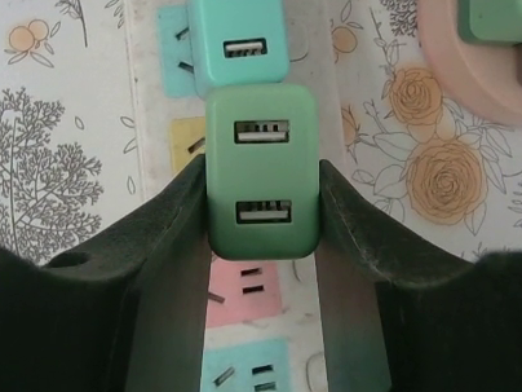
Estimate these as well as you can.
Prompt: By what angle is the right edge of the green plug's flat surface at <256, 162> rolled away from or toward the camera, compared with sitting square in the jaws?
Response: 3° toward the camera

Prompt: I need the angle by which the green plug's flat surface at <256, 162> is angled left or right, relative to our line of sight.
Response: 5° left

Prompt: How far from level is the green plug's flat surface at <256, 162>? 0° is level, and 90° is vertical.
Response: 14°

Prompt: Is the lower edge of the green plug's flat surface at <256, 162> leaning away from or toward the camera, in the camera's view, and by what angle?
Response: 1° away from the camera

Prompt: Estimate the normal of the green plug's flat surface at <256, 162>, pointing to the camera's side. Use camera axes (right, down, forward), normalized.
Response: (-0.08, 0.08, -0.99)

